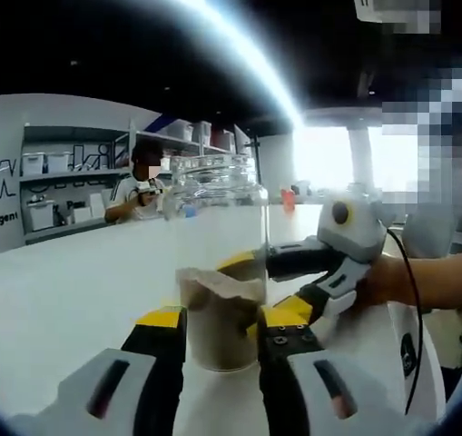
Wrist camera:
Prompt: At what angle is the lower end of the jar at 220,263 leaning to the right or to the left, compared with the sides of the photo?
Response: to the right by 1°

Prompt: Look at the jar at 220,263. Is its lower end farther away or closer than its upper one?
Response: farther away

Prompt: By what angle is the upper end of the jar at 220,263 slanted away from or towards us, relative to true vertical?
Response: away from us by 2°

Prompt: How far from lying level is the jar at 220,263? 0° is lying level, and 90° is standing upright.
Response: 86°

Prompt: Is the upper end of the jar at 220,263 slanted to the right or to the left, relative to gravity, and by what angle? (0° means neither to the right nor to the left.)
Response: to the right by 3°

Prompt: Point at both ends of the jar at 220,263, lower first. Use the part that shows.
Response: 224,370 and 218,154

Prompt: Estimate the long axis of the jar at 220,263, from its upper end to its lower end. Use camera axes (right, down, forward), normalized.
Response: [0.01, 0.99, 0.10]

